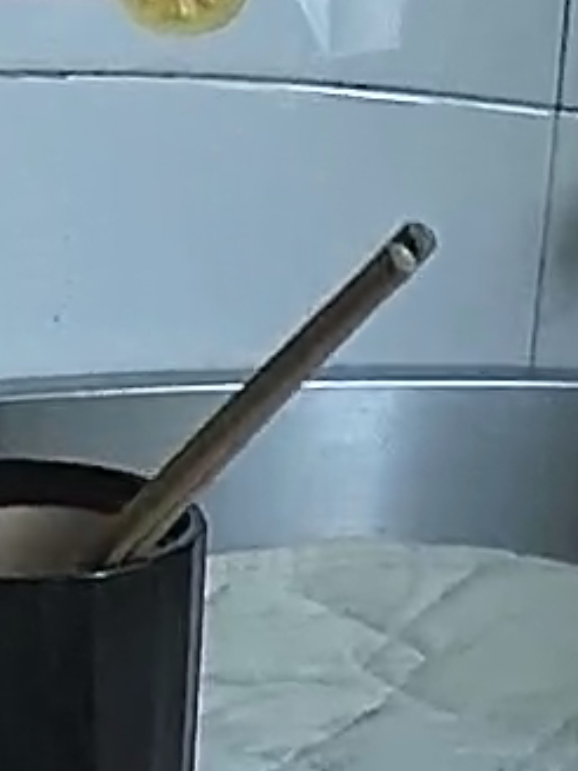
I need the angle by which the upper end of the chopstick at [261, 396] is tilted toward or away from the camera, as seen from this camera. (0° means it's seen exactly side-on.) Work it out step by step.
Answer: Ends: upper [428, 229]; lower [97, 569]
Axis, lower to upper (right, down, forward): [0.58, -0.60, -0.54]
Result: Toward by 35°.
